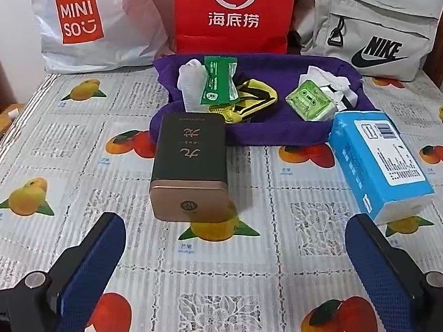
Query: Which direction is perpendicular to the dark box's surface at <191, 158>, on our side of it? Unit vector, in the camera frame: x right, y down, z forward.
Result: [0.04, -0.66, -0.75]
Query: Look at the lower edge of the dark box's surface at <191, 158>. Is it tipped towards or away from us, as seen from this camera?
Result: towards us
